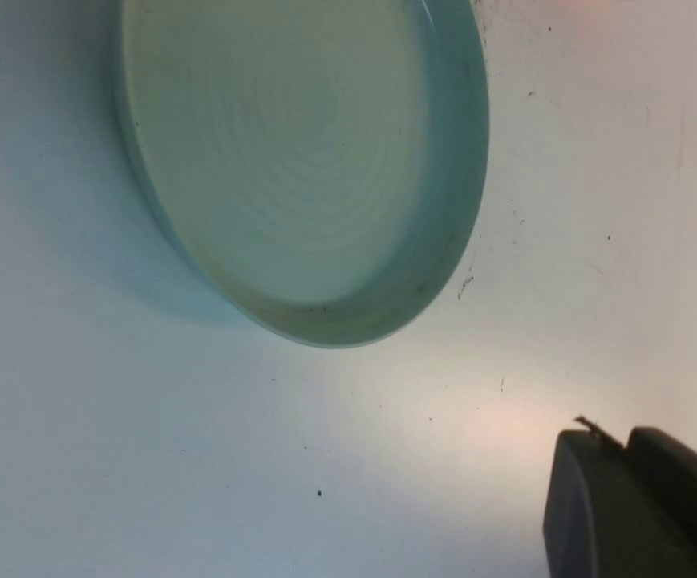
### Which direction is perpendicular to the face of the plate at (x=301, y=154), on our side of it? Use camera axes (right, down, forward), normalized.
x=0.72, y=0.06, z=-0.69

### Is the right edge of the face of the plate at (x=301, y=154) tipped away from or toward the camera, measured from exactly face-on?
away

